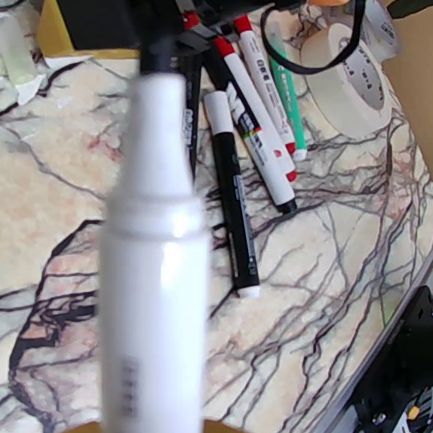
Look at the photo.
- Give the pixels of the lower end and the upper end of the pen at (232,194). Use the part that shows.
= (247,297) and (214,91)
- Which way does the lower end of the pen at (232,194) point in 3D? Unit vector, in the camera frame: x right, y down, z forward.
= [0.15, 0.97, -0.19]
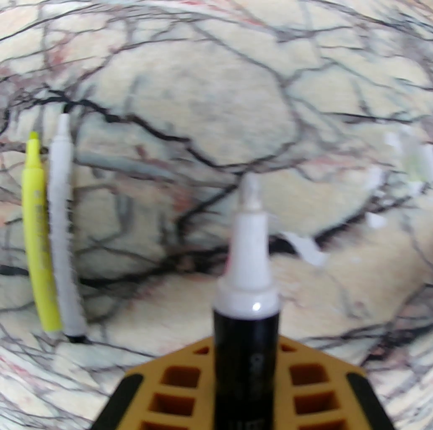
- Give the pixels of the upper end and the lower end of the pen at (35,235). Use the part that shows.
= (35,132) and (55,337)
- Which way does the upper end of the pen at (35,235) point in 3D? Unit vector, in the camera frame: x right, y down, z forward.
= [-0.17, -0.98, 0.10]
